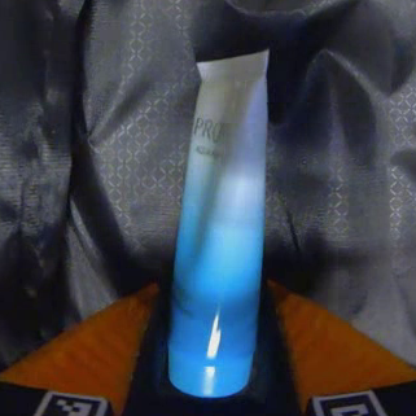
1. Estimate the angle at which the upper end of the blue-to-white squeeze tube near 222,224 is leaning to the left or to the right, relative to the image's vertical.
5 deg to the right
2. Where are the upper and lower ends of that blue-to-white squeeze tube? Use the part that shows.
237,50 and 205,397
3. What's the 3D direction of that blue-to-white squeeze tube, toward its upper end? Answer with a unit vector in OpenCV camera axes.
[0.08, -1.00, -0.05]
